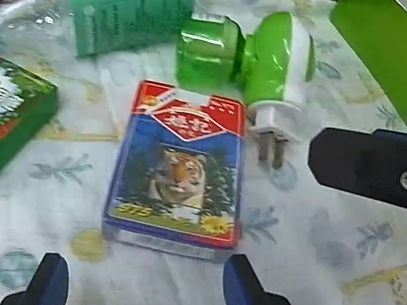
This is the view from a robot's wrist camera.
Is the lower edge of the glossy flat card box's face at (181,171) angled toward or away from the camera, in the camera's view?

toward

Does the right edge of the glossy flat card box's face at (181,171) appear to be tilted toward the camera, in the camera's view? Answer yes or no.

no

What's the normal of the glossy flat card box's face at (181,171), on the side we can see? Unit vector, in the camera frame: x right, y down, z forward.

[0.24, -0.58, -0.78]

